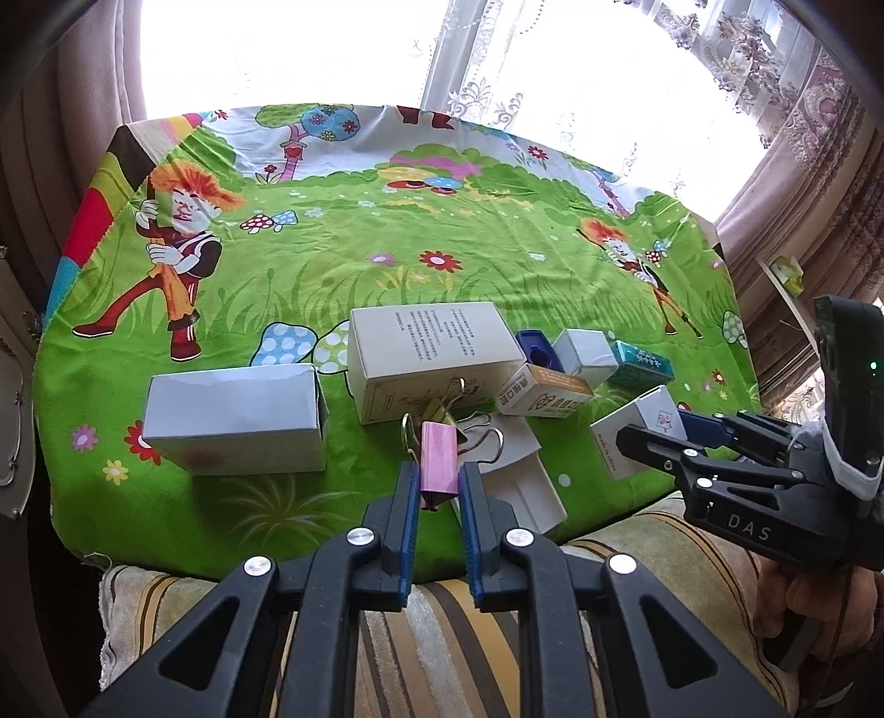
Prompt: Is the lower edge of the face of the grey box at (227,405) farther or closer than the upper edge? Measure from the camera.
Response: Closer

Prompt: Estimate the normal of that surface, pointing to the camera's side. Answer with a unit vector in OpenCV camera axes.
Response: (0.26, -0.54, -0.80)

